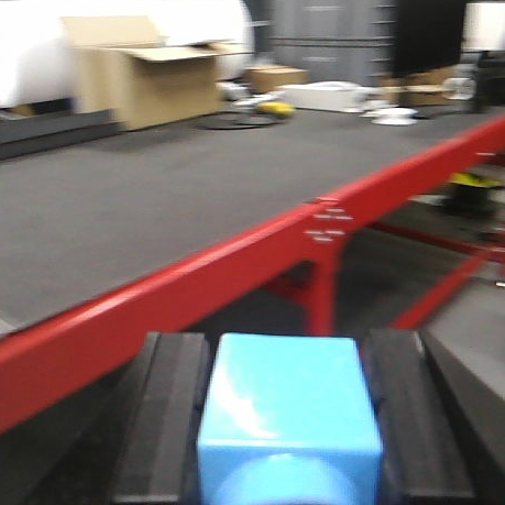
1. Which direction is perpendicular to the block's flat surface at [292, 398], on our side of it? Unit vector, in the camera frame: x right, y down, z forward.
[0.07, -0.90, -0.43]
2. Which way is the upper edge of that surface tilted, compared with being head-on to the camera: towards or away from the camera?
away
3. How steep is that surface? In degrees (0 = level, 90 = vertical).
7°
